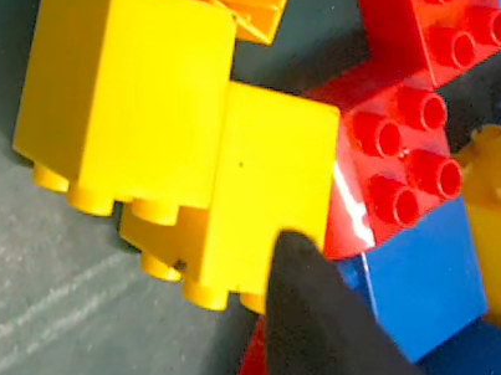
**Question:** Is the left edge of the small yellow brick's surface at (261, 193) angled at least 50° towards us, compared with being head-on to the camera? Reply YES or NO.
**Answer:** NO

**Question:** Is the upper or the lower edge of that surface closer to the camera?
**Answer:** the upper edge

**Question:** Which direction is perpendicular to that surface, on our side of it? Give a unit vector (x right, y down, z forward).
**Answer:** x=0.62, y=0.25, z=-0.74

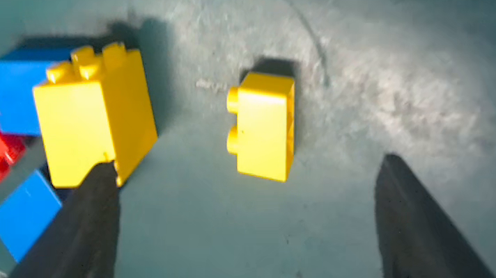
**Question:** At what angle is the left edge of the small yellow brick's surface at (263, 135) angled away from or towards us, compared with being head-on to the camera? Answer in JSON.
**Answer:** {"direction": "away", "degrees": 13}

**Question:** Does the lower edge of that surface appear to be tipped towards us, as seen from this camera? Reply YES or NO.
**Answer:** NO

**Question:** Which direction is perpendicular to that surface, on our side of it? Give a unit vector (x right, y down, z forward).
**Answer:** x=-0.23, y=0.49, z=-0.84

